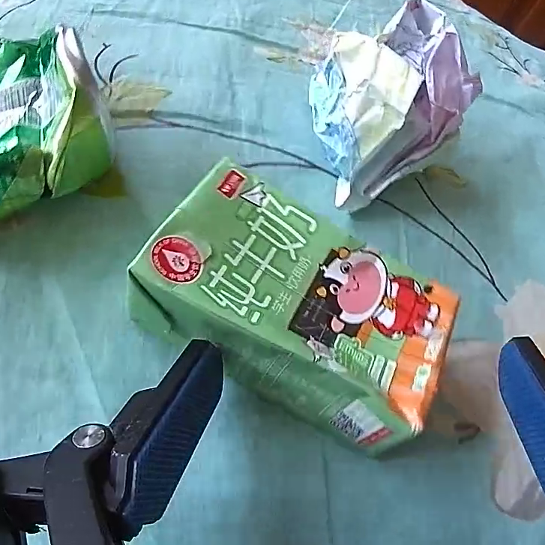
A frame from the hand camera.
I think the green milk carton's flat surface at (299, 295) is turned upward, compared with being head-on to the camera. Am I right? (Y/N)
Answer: Y
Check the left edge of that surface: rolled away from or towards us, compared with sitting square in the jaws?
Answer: towards
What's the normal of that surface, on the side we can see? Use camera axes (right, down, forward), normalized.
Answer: x=0.19, y=-0.45, z=-0.87
